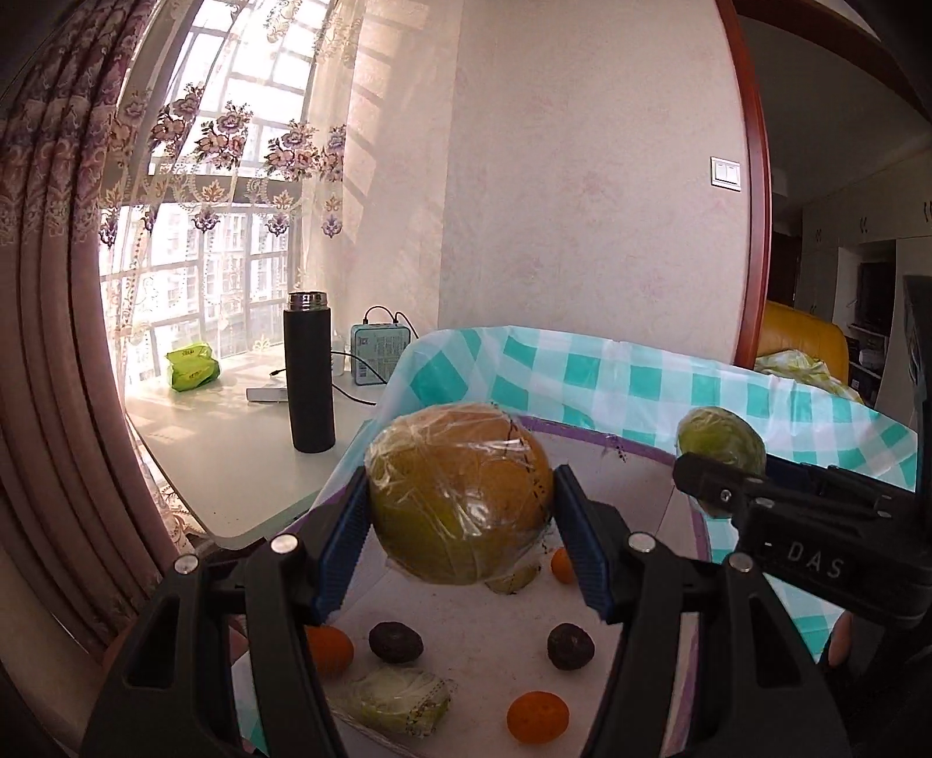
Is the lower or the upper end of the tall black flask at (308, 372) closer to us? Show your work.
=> Ends: upper (307, 290); lower (315, 453)
Axis, lower to upper (right, down, forward): x=0.07, y=-0.96, z=-0.26
Result: upper
